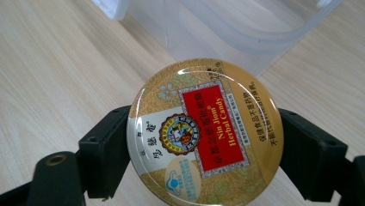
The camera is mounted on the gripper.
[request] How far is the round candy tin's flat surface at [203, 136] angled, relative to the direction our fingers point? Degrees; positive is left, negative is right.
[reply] 0
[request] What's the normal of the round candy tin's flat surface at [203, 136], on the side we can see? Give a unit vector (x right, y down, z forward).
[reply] x=0.01, y=-0.28, z=-0.96
